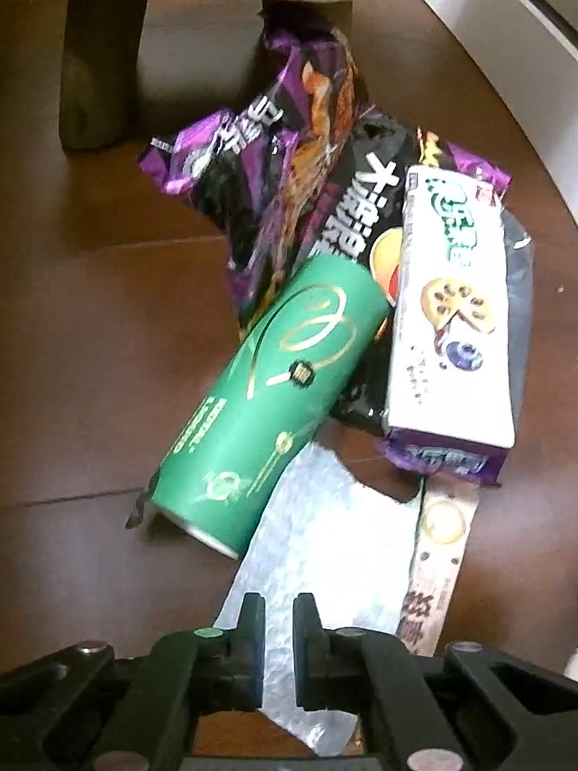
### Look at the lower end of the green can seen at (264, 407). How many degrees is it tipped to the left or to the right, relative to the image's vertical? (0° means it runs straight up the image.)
left by 33°

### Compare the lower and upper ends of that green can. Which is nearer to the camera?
lower

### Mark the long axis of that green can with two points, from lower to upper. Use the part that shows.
(172, 554) and (358, 263)

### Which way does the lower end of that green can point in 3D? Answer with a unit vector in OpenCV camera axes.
[-0.49, 0.77, -0.41]

